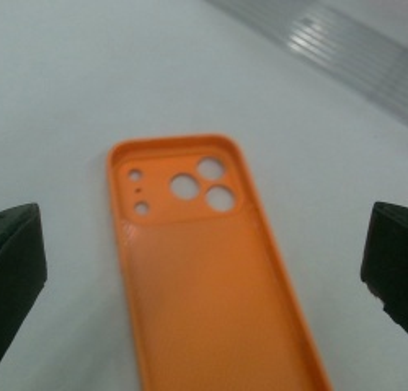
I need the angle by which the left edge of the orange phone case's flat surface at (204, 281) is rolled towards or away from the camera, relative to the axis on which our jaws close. 9° towards the camera.
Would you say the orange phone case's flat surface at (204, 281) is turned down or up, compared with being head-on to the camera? Up.
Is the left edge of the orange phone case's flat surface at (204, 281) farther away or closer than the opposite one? Closer.
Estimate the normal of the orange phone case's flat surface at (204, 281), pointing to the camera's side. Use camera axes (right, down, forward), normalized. x=0.24, y=-0.50, z=-0.83
